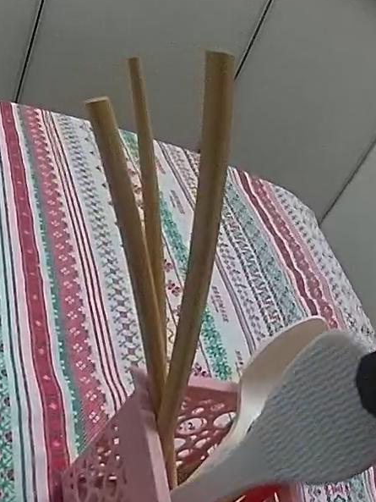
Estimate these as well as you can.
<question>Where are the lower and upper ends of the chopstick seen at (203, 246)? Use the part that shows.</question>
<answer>(161, 440) and (221, 51)</answer>
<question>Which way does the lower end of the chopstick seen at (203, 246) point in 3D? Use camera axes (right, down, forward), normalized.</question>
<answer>[-0.17, 0.92, 0.36]</answer>
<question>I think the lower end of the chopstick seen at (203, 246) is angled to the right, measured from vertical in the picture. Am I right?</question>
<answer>no</answer>
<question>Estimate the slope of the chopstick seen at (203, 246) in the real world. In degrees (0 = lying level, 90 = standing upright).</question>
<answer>67 deg</answer>
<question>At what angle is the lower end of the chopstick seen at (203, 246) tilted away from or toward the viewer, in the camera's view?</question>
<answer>24 deg away</answer>
